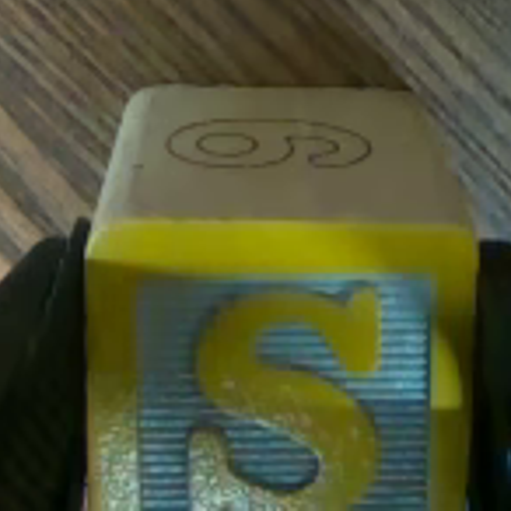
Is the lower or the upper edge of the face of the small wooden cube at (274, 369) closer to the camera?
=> Upper.
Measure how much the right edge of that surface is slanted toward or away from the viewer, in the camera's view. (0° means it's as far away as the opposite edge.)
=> 1° away.
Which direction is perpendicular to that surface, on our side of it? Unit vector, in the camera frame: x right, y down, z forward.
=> (0.00, 0.39, -0.92)
